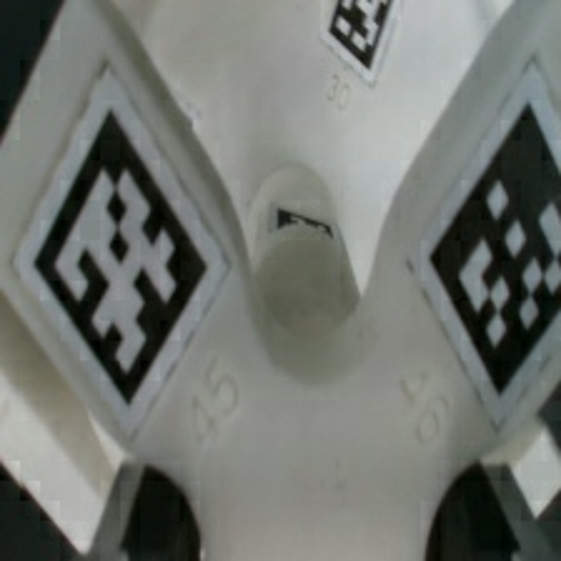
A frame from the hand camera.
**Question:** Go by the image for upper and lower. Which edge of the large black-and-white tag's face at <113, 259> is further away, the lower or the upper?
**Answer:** the lower edge

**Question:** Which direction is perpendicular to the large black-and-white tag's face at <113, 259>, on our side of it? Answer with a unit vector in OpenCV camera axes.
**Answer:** x=0.04, y=0.37, z=-0.93

